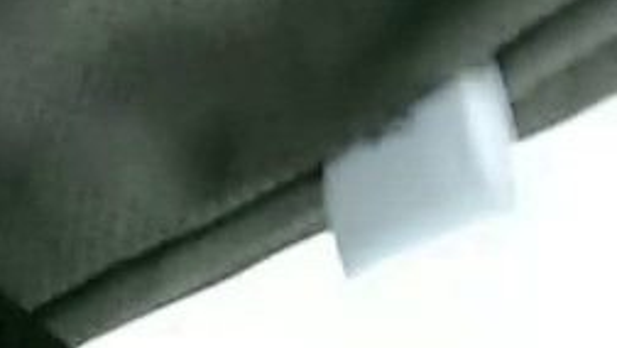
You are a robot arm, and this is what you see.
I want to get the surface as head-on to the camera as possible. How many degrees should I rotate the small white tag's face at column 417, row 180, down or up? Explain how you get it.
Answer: Normal (right, down, forward): [-0.21, -0.07, -0.98]
Result: Turn it 4 degrees down.
